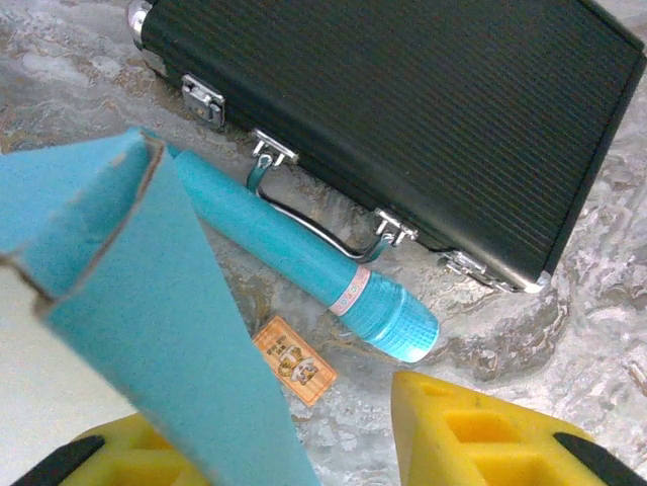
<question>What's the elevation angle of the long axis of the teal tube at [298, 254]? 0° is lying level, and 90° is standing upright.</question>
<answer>5 deg</answer>
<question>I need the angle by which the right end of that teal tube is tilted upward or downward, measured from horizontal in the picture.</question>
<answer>down by 35 deg</answer>
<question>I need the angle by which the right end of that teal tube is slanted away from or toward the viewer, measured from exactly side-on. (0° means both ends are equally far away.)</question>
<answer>away by 2 deg</answer>
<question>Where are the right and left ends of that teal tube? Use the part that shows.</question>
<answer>[431, 348] and [162, 158]</answer>
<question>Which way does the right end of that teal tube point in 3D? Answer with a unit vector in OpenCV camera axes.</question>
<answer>x=0.81, y=0.58, z=0.07</answer>
